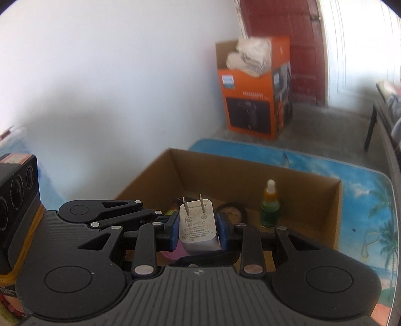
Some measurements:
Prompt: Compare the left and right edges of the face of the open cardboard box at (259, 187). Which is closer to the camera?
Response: right

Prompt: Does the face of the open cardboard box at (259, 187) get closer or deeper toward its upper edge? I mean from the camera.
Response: closer

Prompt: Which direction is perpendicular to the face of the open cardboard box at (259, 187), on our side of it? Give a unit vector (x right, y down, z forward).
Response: x=-0.53, y=0.56, z=-0.64

